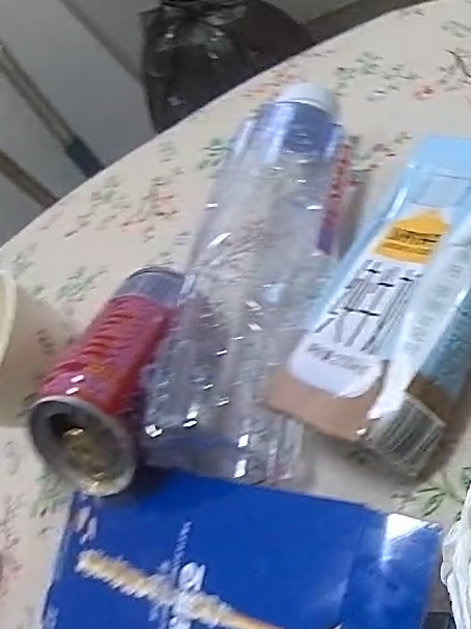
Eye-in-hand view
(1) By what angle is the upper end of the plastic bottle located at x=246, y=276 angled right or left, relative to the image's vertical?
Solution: 18° right
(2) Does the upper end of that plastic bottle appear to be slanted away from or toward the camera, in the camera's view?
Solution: away
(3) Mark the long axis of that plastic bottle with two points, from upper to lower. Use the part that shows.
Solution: x=319, y=86 and x=195, y=473
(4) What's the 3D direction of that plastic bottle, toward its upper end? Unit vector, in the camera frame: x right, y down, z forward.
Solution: (0.25, -0.87, 0.43)
